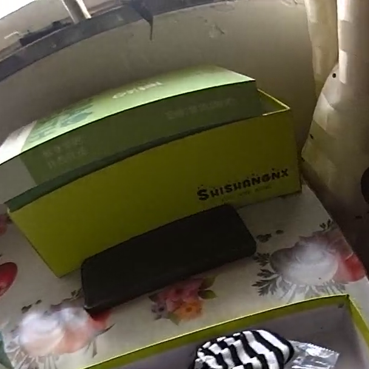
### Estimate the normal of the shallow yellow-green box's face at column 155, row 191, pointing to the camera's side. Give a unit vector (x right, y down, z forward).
(0.23, 0.46, -0.86)

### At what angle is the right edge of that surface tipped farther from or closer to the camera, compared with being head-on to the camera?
12 deg farther

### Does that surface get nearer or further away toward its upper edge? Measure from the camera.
nearer

